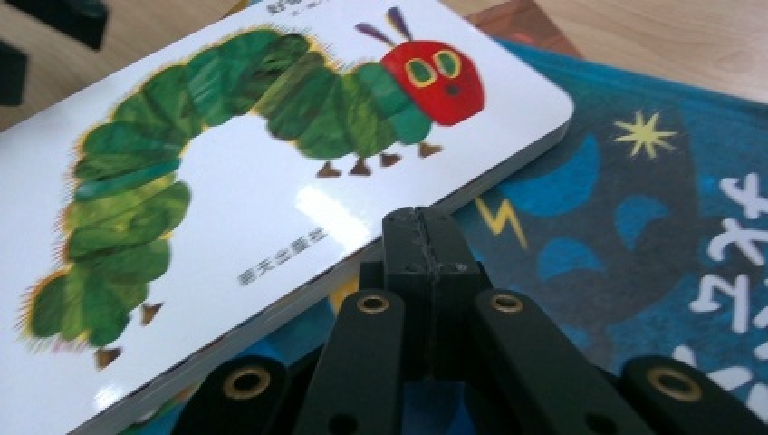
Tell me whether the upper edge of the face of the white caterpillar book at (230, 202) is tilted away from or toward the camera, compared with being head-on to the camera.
Away

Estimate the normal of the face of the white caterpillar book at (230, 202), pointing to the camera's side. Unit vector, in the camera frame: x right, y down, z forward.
(-0.12, -0.49, -0.86)

